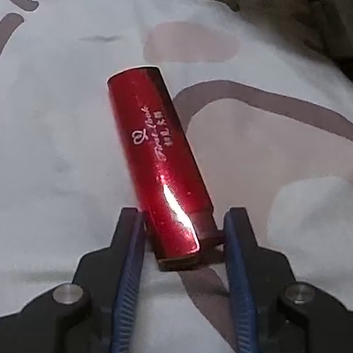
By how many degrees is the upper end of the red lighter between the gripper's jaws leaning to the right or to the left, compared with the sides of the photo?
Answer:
19° to the left
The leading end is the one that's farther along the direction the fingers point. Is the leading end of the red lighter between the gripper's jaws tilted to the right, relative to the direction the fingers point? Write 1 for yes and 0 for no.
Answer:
0
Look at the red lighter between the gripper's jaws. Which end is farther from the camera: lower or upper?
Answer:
The upper end
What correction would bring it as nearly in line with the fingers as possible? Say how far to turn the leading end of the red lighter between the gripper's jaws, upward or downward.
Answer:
Turn it 36° downward
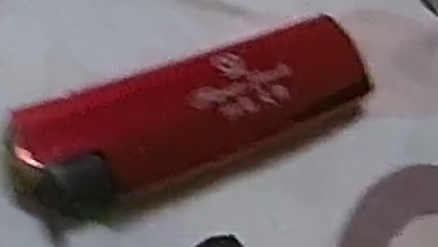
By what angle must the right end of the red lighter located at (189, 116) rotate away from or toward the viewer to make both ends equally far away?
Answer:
Turn it 36° toward the viewer
